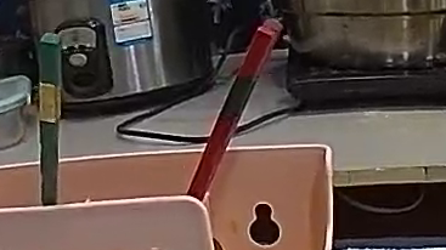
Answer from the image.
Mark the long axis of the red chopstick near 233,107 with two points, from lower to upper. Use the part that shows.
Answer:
195,197 and 272,19
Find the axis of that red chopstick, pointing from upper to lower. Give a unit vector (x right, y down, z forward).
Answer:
x=-0.34, y=0.85, z=0.40
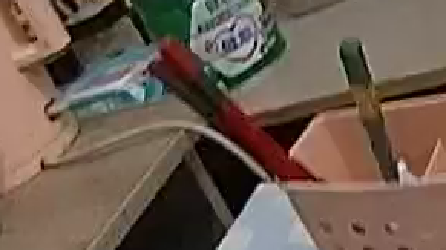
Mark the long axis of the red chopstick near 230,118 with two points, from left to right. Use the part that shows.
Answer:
154,46 and 308,188
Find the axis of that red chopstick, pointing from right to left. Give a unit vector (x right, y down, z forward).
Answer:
x=-0.71, y=-0.64, z=-0.29
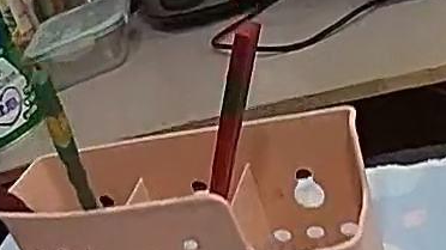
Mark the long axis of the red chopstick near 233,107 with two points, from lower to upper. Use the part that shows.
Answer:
217,196 and 250,19
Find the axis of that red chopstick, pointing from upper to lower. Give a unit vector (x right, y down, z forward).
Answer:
x=-0.14, y=0.81, z=0.57
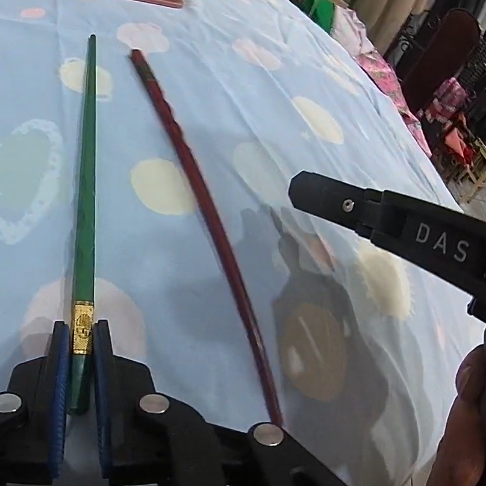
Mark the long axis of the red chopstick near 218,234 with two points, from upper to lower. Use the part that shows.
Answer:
132,50 and 279,427
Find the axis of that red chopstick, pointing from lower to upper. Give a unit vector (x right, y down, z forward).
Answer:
x=-0.37, y=-0.86, z=0.35
